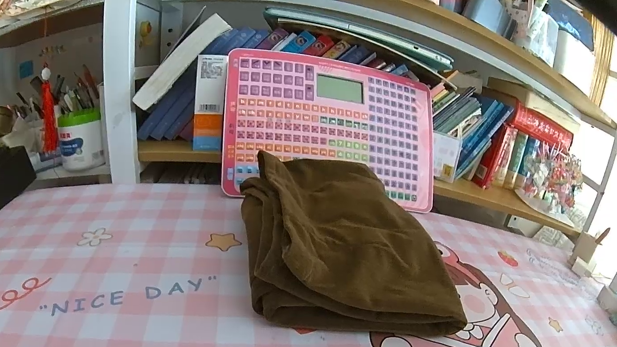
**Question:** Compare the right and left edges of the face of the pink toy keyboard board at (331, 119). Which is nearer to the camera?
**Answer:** The left edge.

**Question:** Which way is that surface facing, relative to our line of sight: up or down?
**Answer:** Up.

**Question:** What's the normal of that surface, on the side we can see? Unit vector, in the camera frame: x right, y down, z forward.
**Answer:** [0.28, -0.12, -0.95]

